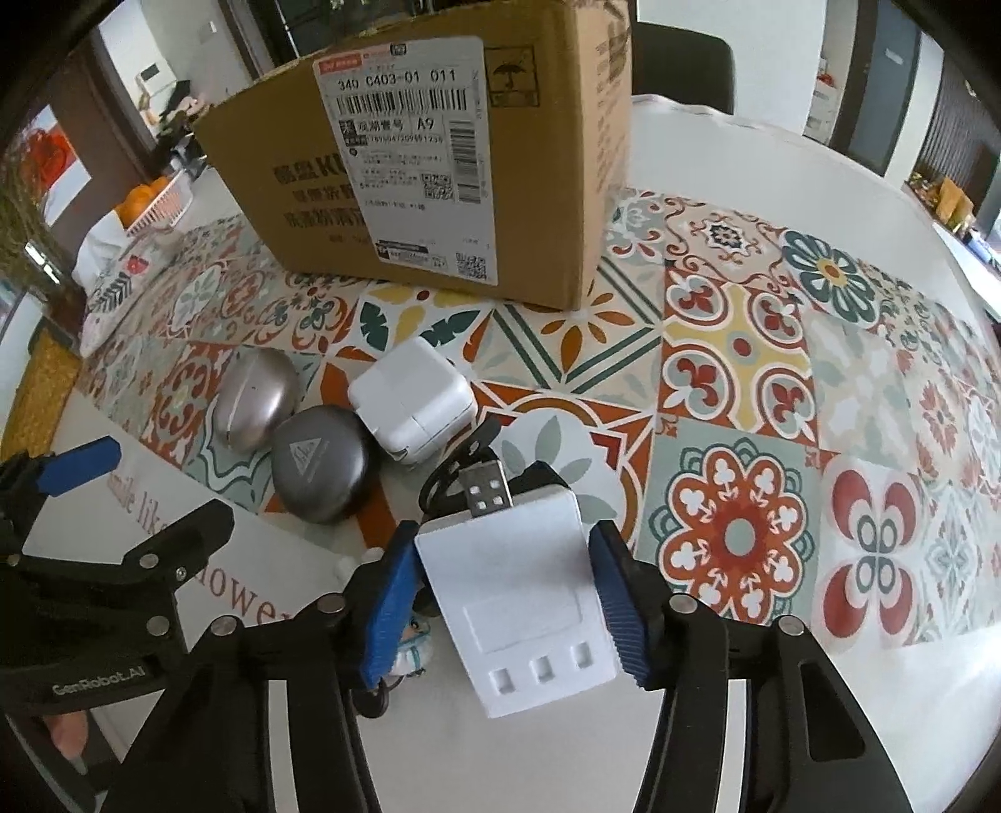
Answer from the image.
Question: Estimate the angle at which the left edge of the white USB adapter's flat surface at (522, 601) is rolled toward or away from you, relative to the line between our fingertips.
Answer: Toward by 3 degrees

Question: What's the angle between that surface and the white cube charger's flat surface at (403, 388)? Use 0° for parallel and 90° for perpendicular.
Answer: 27 degrees

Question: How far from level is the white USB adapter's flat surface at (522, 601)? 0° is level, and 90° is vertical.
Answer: 26 degrees

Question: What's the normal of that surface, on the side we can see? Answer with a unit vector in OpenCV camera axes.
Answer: x=0.04, y=-0.07, z=-1.00

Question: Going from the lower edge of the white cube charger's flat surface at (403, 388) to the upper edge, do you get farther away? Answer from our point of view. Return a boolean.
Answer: True

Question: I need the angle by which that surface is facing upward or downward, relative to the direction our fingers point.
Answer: Up by 40 degrees

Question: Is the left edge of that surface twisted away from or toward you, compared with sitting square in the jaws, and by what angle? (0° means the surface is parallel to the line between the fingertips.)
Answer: Away by 9 degrees

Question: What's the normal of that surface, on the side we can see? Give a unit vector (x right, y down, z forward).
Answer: x=-0.16, y=-0.47, z=-0.87

